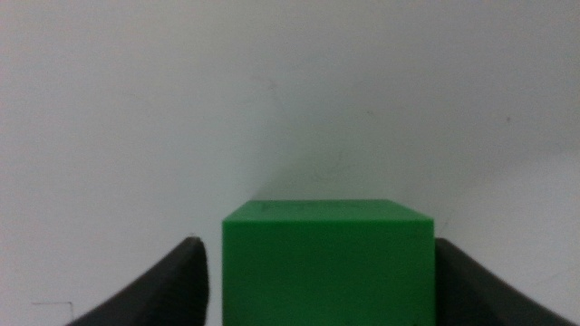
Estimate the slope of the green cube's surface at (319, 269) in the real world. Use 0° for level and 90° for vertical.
2°.

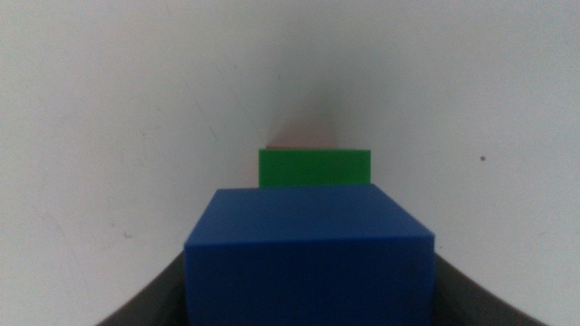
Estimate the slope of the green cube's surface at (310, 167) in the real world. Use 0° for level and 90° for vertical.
4°.

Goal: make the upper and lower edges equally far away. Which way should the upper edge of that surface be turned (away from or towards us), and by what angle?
Turn it 6° away from us.

